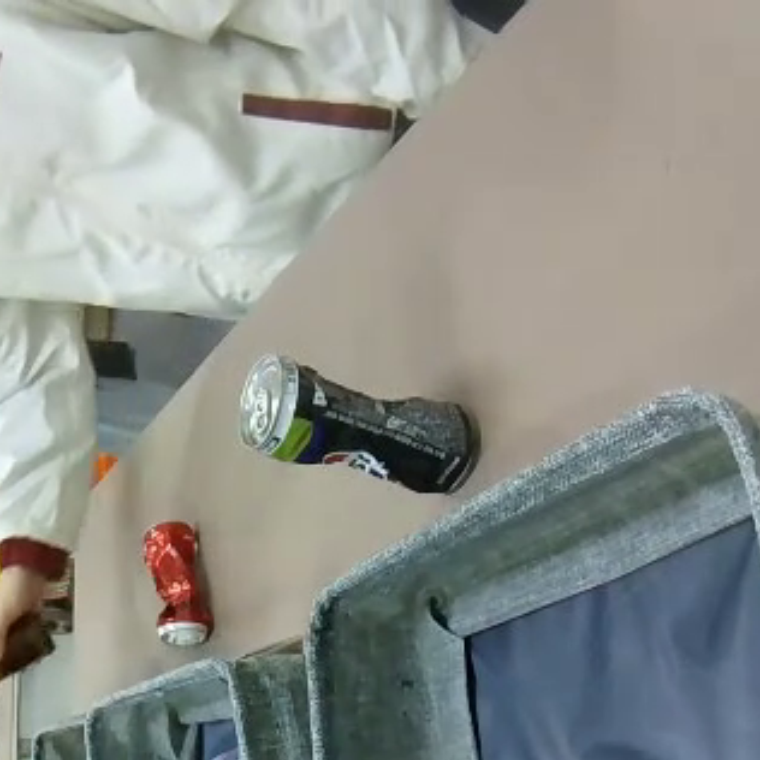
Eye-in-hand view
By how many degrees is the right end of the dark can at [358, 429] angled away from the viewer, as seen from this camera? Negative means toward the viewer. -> 27
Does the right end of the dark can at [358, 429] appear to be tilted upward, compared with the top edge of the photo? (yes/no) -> no
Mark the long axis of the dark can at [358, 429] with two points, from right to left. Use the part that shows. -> [477, 458] and [239, 403]
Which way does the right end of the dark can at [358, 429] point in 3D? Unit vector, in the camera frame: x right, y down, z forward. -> (0.87, 0.22, 0.45)
